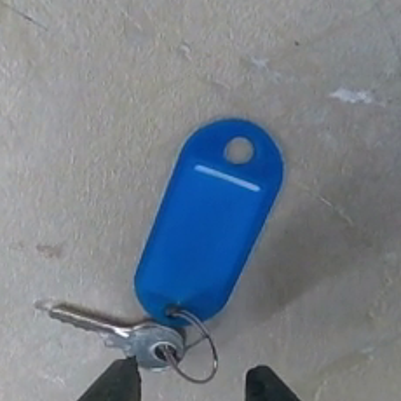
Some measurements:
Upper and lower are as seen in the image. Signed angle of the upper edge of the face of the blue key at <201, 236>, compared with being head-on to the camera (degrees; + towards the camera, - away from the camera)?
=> 25
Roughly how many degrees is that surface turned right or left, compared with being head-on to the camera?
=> 1° left
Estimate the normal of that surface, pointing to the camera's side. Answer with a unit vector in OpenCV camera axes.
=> [-0.02, 0.38, -0.93]
